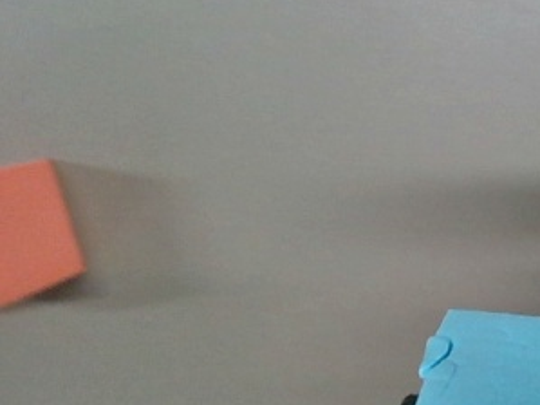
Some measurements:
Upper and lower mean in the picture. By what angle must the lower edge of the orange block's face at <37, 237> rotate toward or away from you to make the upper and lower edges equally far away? turn it 12° away from me
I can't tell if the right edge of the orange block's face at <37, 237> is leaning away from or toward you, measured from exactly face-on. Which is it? away
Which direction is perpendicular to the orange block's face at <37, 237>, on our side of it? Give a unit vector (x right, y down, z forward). [0.87, -0.17, -0.47]
